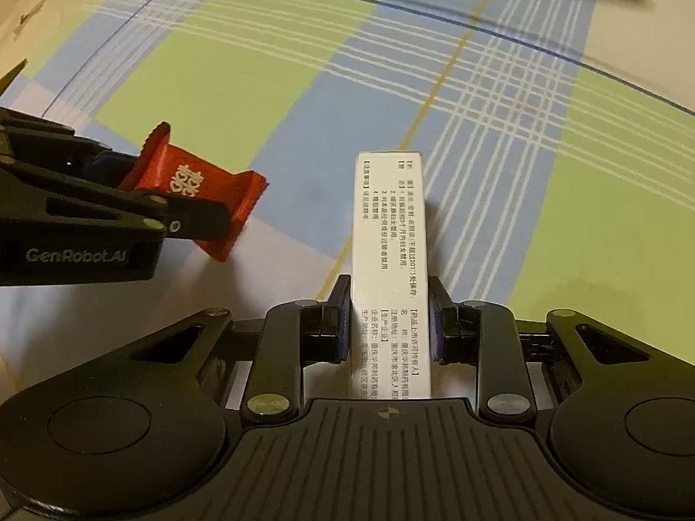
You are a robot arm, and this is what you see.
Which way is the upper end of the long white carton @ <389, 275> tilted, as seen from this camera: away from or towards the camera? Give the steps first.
Ends: upper <387, 151>; lower <391, 399>
Axis, lower to upper (right, down, forward): x=0.02, y=-0.96, z=0.29
Result: Away
